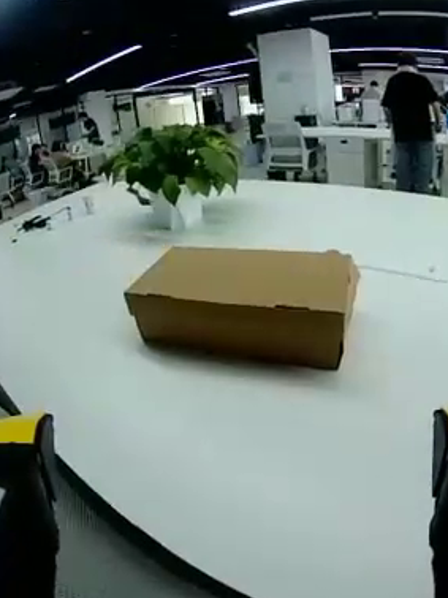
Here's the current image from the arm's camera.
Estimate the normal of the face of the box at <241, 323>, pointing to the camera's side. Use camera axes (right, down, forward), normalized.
(-0.36, 0.54, -0.76)
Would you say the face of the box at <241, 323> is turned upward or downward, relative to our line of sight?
Down
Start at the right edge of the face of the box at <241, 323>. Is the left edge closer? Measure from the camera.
No
